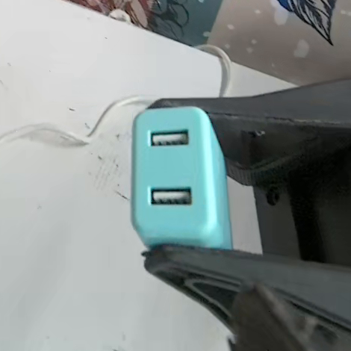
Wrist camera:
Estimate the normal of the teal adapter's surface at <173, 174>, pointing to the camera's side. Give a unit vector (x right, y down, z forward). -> (-0.12, -0.33, -0.94)
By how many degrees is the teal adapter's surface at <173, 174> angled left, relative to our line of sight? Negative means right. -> 8
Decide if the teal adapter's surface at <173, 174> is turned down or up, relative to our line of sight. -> Up
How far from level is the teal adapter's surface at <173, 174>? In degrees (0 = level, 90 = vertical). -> 31°
